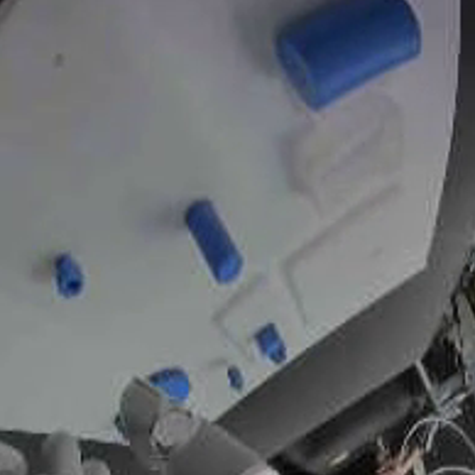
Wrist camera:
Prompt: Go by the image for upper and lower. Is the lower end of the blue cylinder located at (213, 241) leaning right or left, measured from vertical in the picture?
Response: right

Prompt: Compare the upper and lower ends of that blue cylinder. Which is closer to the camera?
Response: the lower end

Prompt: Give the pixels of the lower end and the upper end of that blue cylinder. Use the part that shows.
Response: (232, 280) and (193, 202)

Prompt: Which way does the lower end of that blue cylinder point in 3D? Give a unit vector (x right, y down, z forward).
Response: x=0.42, y=0.67, z=-0.61

